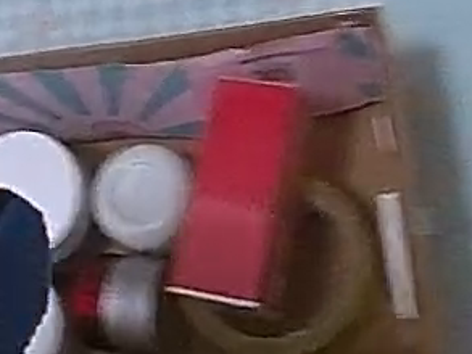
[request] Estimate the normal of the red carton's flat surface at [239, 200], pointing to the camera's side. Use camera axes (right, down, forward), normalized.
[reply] (-0.25, -0.27, -0.93)
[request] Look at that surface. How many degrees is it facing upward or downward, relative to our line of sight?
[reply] up by 15°
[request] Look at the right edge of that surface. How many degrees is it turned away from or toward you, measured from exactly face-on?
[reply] toward by 15°
